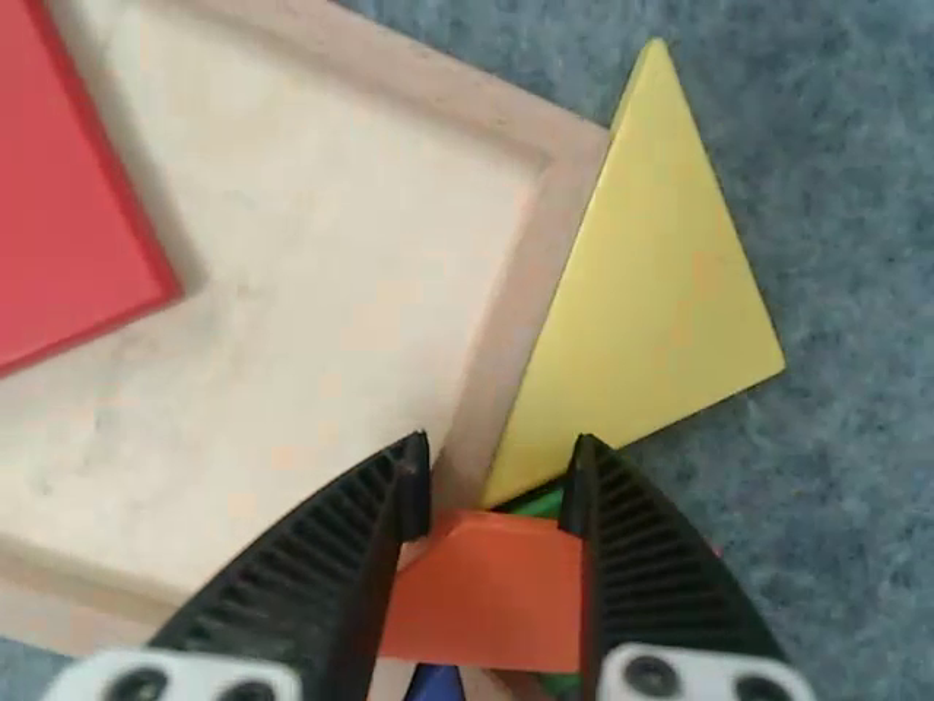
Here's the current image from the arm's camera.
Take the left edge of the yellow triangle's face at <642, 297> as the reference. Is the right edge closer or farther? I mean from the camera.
Farther
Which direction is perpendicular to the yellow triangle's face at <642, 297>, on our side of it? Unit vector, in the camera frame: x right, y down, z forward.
x=0.09, y=0.07, z=-0.99
